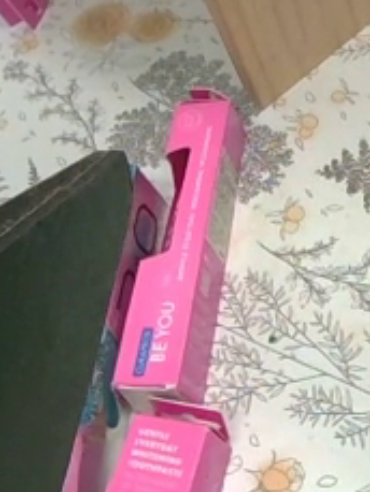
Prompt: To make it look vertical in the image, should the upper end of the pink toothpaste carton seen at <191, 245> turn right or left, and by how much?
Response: turn it left by 10°

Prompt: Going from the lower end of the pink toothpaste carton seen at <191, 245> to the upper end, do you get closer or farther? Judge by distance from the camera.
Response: farther

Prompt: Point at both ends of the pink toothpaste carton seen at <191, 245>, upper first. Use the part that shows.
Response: <219, 91> and <162, 412>

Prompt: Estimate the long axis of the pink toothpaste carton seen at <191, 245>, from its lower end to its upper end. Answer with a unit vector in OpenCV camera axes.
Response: (0.15, -0.90, 0.41)

